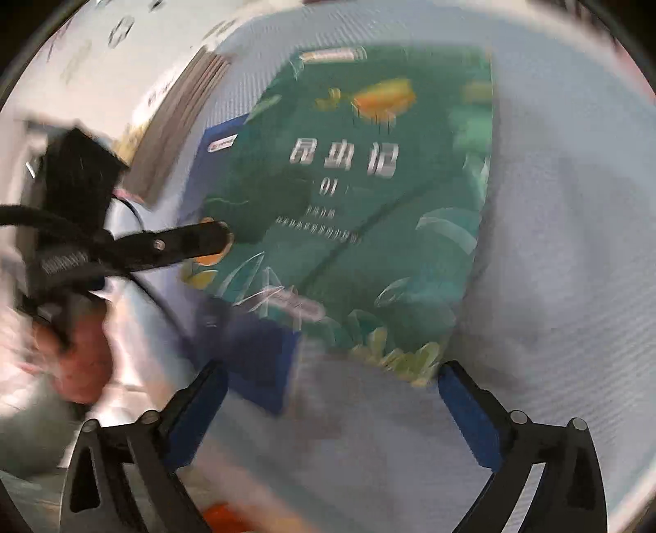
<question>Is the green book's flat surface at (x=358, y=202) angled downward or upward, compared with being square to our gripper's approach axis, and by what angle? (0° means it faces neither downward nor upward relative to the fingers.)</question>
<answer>Up by 18°.</answer>
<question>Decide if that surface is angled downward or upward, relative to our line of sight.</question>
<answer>Up.</answer>
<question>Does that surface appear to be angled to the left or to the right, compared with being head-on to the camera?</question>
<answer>Left.</answer>
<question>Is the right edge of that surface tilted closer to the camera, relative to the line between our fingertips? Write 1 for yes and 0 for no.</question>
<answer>1</answer>
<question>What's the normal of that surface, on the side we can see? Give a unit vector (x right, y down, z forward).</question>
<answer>[-0.41, -0.14, -0.90]</answer>
